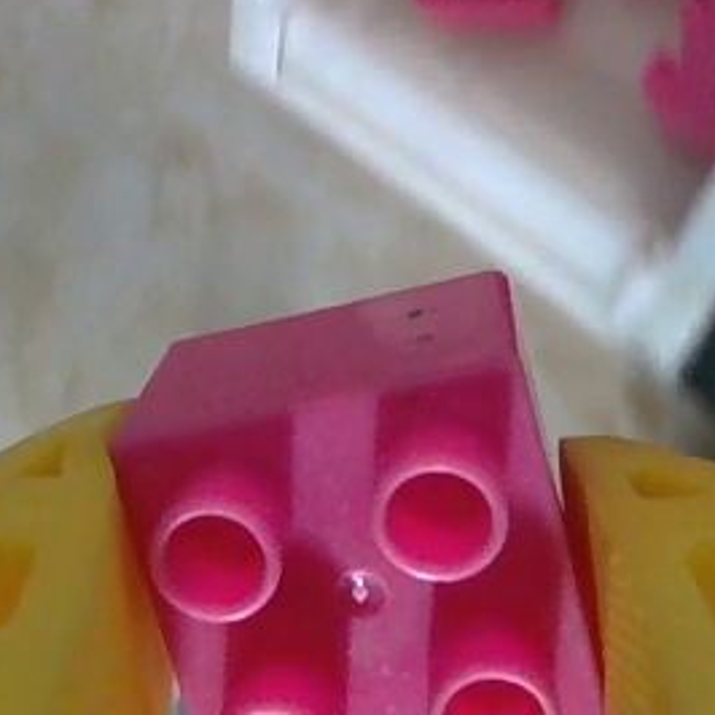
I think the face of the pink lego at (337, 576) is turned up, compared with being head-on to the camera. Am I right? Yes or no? No.
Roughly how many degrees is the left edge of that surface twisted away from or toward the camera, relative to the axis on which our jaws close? Away from the camera by 6°.
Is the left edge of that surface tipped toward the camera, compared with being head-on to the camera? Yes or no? No.
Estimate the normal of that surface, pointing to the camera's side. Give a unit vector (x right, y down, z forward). (-0.10, 0.36, -0.93)
